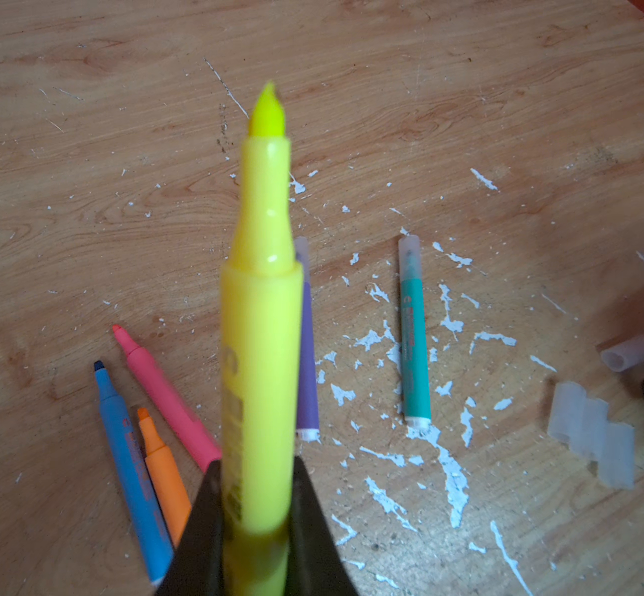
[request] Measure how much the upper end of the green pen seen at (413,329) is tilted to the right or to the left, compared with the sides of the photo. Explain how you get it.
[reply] Ends: upper (408,235); lower (418,429)
Result: To the left by 3°.
